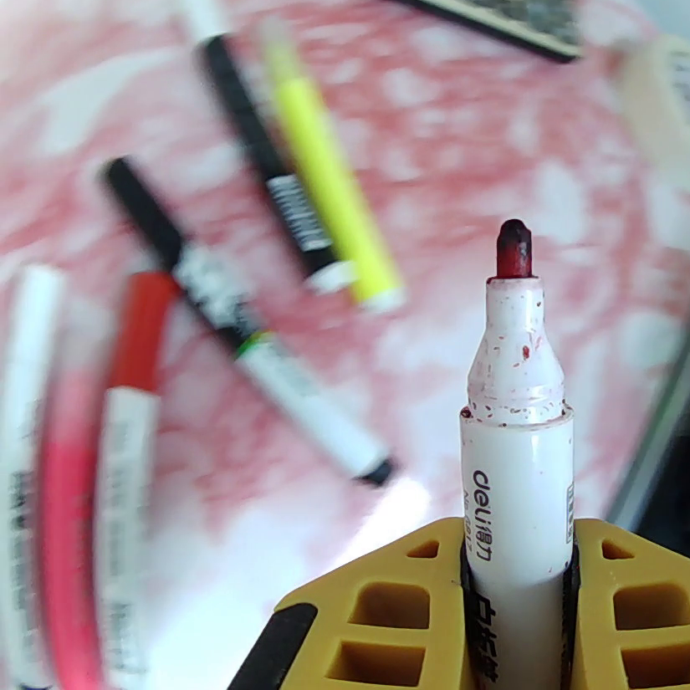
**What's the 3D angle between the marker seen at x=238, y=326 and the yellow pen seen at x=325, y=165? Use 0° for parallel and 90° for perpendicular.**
18°.

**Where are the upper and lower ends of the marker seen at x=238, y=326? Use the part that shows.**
x=114, y=158 and x=385, y=480

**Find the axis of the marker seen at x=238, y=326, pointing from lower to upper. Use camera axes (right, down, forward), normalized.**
x=-0.68, y=-0.73, z=-0.09

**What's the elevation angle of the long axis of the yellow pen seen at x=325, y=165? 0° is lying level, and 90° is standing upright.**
1°.

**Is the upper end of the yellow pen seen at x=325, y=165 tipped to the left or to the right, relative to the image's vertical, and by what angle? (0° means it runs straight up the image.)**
Left by 24°.

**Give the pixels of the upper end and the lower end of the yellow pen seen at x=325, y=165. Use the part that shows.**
x=266, y=20 and x=392, y=309

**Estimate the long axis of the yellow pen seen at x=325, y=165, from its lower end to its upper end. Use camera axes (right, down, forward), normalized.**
x=-0.45, y=-0.89, z=0.03

